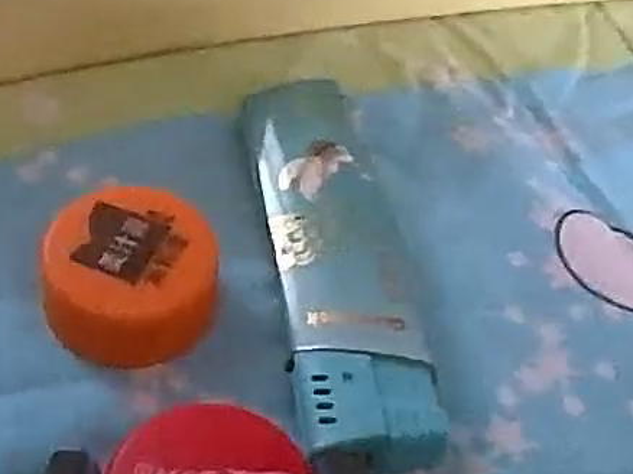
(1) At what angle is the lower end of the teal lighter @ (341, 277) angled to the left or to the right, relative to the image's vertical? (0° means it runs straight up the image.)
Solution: to the right by 13°
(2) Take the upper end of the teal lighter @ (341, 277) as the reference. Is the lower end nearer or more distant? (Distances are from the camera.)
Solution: nearer
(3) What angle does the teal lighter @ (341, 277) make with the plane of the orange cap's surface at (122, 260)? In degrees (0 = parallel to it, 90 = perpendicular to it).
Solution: 4°
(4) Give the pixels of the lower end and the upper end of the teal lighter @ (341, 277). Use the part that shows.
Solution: (383, 472) and (295, 83)
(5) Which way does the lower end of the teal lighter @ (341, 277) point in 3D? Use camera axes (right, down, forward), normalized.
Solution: x=0.16, y=0.74, z=-0.66
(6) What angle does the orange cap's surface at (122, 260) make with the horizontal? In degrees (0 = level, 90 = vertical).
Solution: 2°
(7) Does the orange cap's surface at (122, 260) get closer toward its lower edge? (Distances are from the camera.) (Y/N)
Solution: Y
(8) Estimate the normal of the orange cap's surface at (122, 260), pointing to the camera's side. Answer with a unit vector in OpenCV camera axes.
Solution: x=0.15, y=-0.63, z=-0.76
